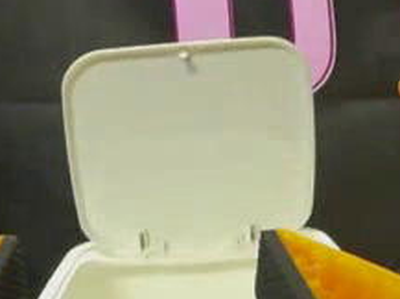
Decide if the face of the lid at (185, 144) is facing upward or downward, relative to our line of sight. Down.
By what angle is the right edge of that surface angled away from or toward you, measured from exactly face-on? Toward by 2 deg.
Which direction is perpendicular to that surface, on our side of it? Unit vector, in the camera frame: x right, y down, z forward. (-0.01, 0.36, -0.93)
